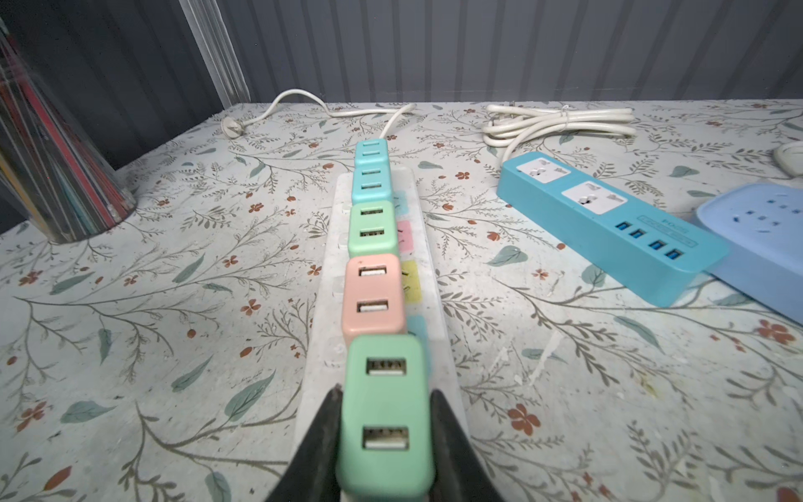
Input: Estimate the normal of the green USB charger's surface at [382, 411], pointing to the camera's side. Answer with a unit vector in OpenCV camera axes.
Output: (-0.01, -0.67, -0.74)
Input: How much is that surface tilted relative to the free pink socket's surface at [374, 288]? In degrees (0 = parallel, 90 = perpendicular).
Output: 4 degrees.
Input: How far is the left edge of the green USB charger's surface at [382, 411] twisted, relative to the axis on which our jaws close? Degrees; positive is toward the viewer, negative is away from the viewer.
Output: -3
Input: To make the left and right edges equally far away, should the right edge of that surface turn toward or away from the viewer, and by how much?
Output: Turn it away from the viewer by 4 degrees.
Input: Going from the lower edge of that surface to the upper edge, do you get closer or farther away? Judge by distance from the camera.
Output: Farther away.
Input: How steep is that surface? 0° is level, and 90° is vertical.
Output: 5 degrees.
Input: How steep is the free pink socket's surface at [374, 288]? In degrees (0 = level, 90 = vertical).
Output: 1 degree.
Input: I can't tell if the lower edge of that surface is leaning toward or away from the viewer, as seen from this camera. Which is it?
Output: Toward.
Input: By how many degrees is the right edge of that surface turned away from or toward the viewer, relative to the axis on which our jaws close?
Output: Toward by 6 degrees.
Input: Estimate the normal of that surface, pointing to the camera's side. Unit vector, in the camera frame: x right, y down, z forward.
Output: (-0.06, -0.71, -0.70)
